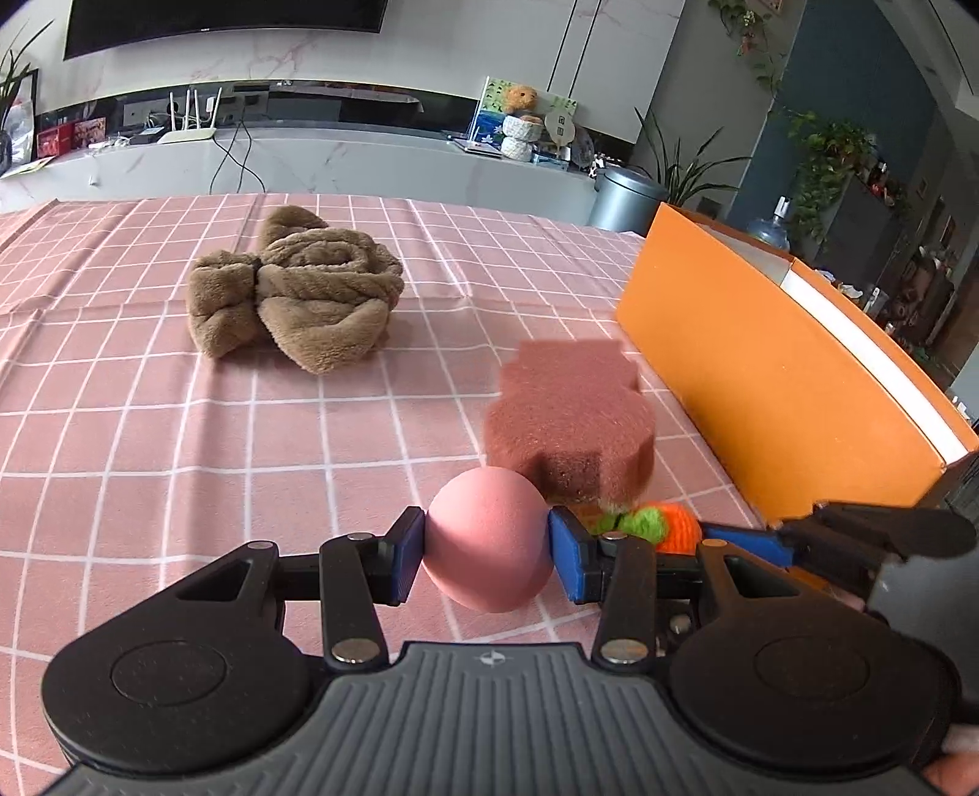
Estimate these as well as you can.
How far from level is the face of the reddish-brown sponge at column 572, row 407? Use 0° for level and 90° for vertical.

19 deg

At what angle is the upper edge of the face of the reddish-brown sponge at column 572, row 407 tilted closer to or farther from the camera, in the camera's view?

55 deg farther from the camera

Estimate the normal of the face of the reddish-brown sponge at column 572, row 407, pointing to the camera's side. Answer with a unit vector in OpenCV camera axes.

(-0.07, -0.83, -0.55)

